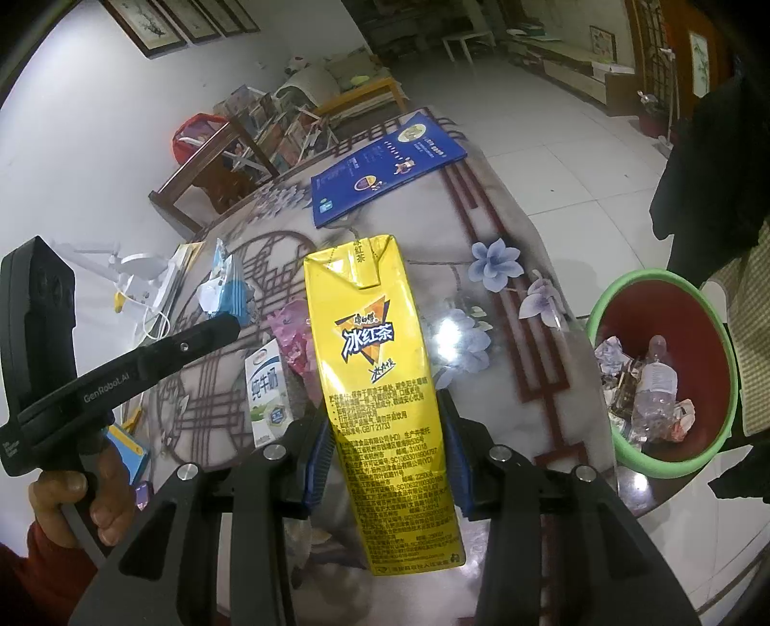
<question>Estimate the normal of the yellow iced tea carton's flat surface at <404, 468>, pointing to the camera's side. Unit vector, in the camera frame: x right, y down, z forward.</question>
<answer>x=-0.07, y=-0.18, z=-0.98</answer>
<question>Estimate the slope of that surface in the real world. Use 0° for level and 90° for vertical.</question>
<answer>29°.</answer>
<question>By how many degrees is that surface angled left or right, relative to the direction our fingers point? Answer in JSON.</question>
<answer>{"direction": "left", "degrees": 5}</answer>
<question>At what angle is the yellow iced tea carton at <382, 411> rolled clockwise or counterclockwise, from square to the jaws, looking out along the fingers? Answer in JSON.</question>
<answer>{"direction": "counterclockwise", "degrees": 13}</answer>
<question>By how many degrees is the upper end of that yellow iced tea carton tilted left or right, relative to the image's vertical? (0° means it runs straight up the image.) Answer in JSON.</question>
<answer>{"direction": "left", "degrees": 12}</answer>
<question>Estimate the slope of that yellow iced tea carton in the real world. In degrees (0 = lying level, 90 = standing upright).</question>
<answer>24°.</answer>
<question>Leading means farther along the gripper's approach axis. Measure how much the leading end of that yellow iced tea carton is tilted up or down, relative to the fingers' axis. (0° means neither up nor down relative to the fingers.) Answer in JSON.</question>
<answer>{"direction": "up", "degrees": 66}</answer>
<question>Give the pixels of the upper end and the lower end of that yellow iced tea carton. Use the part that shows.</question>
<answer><347, 241> and <422, 576></answer>
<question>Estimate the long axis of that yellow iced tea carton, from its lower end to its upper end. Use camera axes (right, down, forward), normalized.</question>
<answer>x=-0.21, y=-0.96, z=0.19</answer>
